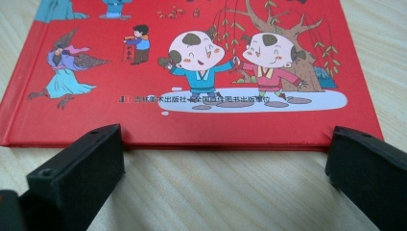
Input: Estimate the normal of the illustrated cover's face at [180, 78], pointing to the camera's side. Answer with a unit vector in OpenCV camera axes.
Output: (-0.02, -0.44, -0.90)
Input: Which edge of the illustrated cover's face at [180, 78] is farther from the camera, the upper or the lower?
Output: Upper
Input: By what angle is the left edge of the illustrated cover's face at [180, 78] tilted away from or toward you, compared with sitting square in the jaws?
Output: 2 degrees away
